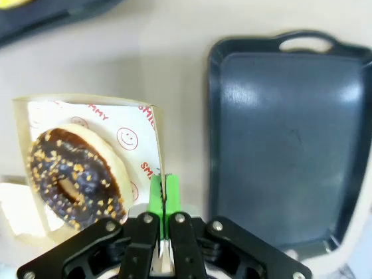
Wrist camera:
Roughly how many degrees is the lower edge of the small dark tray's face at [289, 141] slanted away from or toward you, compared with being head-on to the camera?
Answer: Away by 21 deg.
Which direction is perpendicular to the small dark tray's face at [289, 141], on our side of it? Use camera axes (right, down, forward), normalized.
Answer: [0.02, 0.32, -0.95]
